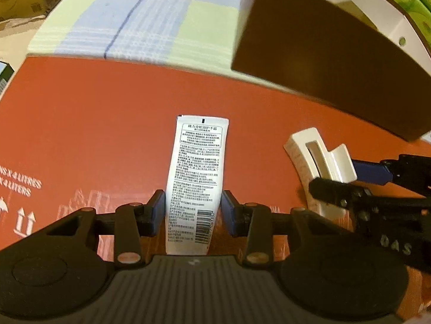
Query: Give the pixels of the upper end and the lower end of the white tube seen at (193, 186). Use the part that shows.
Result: (201, 115) and (185, 256)
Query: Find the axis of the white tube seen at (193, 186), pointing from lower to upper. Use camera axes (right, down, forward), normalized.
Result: [0.08, -0.97, 0.24]
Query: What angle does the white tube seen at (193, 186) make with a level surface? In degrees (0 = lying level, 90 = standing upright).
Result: 3 degrees.
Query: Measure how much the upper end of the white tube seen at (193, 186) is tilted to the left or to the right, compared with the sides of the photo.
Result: 6 degrees right.
